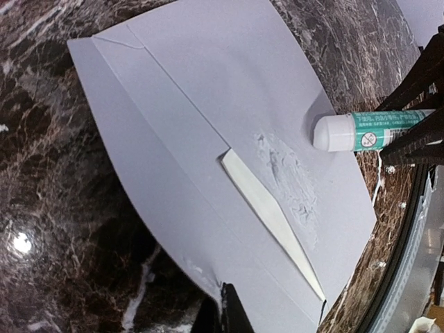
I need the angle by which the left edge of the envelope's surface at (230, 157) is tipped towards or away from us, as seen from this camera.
32 degrees towards
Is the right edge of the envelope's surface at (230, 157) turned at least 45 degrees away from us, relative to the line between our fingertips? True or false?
false
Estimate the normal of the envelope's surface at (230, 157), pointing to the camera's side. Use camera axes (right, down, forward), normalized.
[0.50, -0.03, -0.87]
